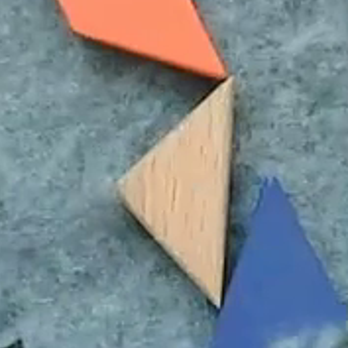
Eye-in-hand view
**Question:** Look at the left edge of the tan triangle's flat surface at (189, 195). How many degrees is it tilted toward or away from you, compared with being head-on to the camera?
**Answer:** 7° away.

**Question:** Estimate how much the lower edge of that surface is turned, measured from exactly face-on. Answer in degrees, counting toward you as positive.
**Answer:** 2

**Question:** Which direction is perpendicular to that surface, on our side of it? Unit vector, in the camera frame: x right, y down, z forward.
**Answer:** [-0.14, -0.05, -0.99]

